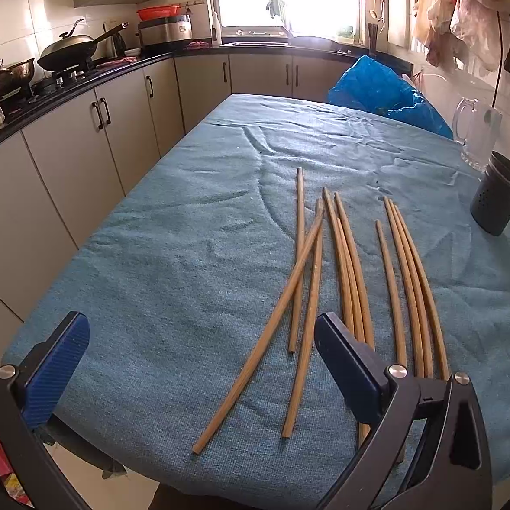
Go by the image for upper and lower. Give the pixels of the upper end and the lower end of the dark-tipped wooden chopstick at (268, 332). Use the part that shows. (324, 201) and (195, 453)
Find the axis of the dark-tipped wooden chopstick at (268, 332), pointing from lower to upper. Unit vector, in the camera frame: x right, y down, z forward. [0.41, -0.67, 0.62]
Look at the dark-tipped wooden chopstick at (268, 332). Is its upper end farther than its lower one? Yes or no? Yes
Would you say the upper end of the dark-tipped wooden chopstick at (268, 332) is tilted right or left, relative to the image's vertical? Right
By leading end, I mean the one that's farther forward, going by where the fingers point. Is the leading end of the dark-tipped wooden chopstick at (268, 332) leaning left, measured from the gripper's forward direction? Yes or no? No
